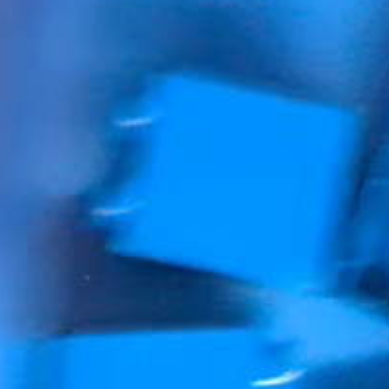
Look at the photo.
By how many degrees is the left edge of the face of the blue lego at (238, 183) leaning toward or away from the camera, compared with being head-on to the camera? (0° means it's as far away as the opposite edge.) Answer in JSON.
{"direction": "toward", "degrees": 8}
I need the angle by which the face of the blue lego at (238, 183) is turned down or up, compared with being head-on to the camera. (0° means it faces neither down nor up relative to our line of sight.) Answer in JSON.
{"direction": "none", "degrees": 0}
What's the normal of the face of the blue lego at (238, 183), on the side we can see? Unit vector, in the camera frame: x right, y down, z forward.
(0.11, 0.01, -0.99)
